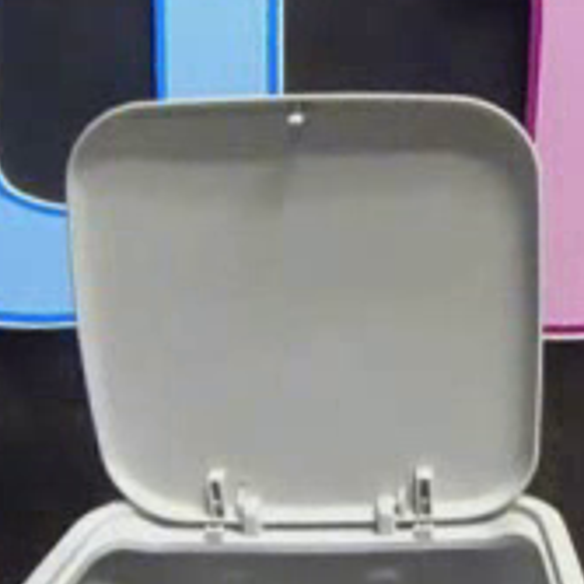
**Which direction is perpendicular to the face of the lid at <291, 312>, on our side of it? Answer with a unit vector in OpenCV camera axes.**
x=-0.07, y=0.21, z=-0.98

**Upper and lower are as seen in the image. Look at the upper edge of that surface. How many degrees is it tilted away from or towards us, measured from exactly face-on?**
Towards us by 13°.

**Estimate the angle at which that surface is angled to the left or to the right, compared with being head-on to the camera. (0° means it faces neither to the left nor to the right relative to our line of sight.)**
To the left by 4°.

